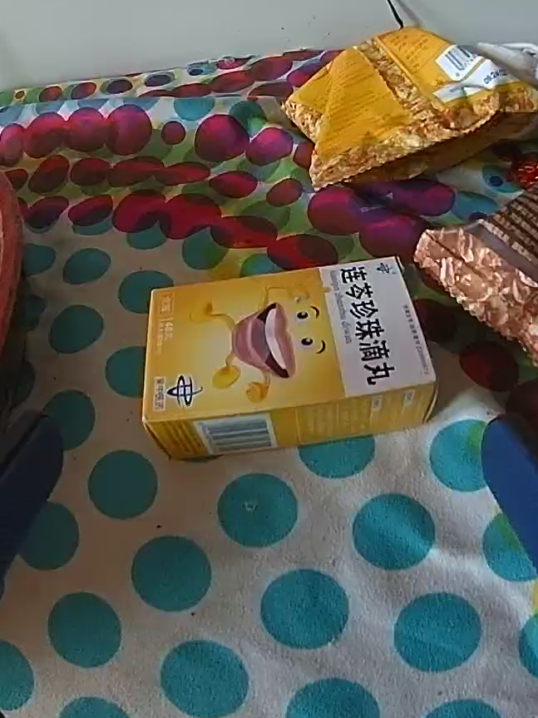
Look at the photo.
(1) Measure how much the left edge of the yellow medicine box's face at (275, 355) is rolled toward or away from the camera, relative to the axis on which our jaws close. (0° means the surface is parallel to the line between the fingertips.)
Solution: 7 deg away from the camera
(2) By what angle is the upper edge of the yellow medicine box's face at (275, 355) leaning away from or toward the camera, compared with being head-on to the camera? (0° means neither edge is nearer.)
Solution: 32 deg away from the camera
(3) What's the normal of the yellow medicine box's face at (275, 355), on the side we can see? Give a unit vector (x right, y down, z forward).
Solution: [-0.10, -0.52, -0.85]
